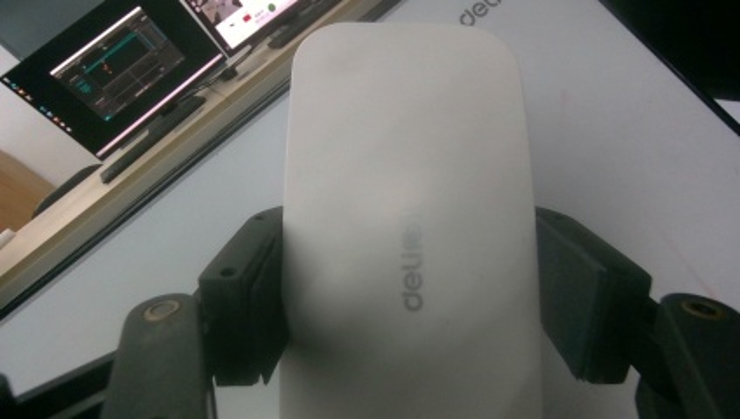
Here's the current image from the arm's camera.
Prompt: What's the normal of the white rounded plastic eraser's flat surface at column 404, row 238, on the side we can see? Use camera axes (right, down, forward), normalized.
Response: (0.01, -0.20, -0.98)

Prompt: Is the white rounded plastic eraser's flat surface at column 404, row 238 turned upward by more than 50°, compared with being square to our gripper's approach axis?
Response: no

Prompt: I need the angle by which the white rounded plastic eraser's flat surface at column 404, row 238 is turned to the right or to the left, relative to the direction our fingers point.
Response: to the right by 1°

